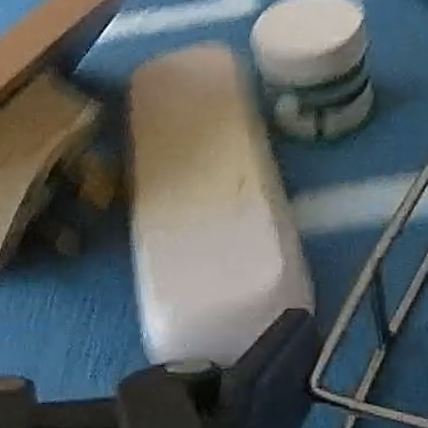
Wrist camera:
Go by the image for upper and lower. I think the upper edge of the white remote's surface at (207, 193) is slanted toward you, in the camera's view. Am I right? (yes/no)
No
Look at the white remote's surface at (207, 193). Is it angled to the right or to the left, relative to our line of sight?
To the left
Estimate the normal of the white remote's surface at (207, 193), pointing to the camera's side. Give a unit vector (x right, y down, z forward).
(-0.25, -0.68, -0.69)
